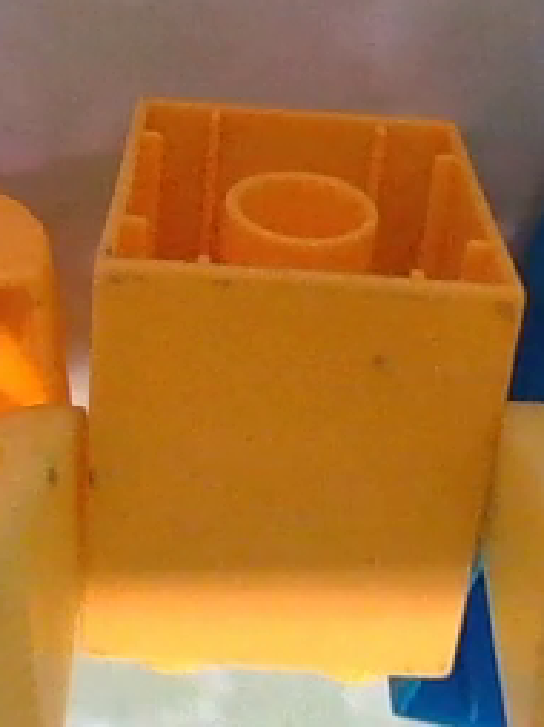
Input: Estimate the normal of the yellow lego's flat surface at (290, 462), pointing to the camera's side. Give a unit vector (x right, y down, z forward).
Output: [0.03, 0.53, -0.84]
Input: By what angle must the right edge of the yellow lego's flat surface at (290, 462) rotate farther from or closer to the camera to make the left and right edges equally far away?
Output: Turn it 3° closer to the camera
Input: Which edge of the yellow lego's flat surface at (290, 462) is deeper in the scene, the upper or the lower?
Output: The lower edge
